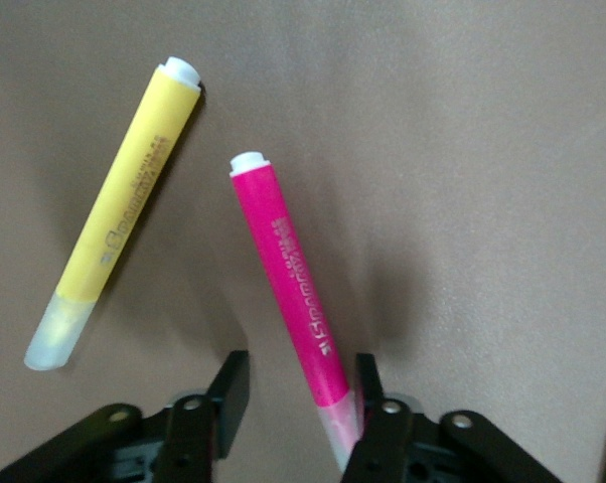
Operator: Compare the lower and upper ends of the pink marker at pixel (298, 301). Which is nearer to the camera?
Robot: Upper
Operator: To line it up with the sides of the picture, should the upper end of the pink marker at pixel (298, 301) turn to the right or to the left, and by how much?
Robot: Turn it right by 20°
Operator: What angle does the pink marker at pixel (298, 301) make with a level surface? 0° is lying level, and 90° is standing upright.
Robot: 1°
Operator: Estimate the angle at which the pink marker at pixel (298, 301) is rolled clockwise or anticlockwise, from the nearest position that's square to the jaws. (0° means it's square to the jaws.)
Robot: Anticlockwise by 18°
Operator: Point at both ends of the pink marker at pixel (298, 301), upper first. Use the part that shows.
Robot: (243, 153) and (358, 462)
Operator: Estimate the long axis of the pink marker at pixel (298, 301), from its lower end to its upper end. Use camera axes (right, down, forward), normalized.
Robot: (-0.33, -0.93, -0.15)
